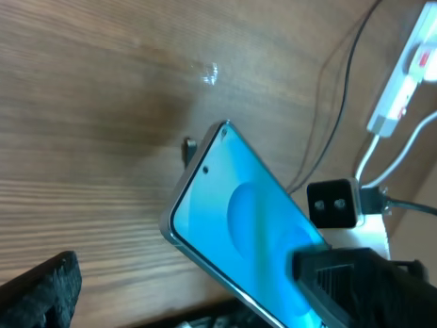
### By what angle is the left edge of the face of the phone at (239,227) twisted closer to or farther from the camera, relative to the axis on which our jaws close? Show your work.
Normal (right, down, forward): x=0.72, y=-0.20, z=-0.66
Line between the fingertips: x=1.00, y=0.01, z=0.00
Result: closer by 46°

